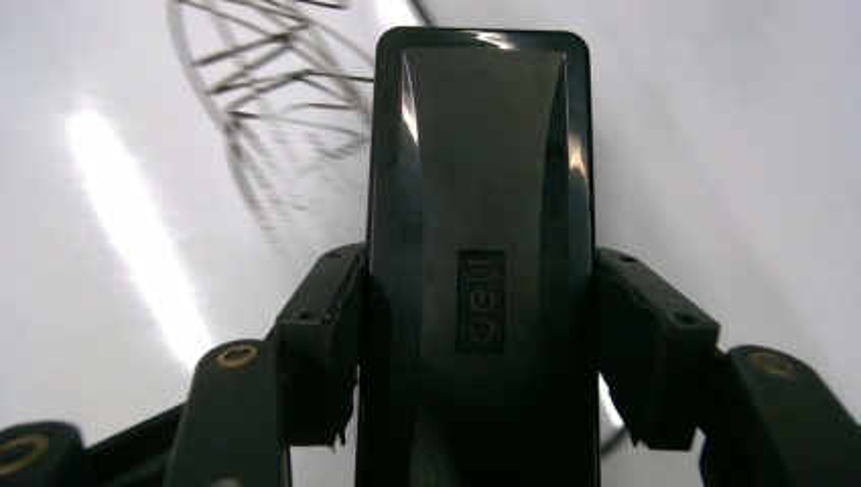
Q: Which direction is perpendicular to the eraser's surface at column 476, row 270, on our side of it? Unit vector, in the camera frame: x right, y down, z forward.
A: x=0.00, y=-0.09, z=-1.00
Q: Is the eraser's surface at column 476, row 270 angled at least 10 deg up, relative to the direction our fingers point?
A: yes
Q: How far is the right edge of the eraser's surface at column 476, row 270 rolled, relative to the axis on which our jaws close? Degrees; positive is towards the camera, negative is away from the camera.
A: 0
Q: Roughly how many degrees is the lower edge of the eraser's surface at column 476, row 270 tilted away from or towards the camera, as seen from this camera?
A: towards by 1 deg
